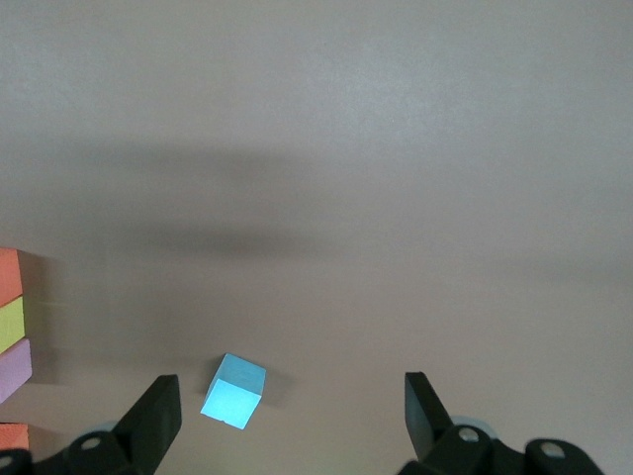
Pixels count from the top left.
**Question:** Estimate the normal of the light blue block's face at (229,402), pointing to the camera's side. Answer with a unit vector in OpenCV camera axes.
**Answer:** (0.03, 0.25, -0.97)

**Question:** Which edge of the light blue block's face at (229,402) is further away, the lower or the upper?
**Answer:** lower

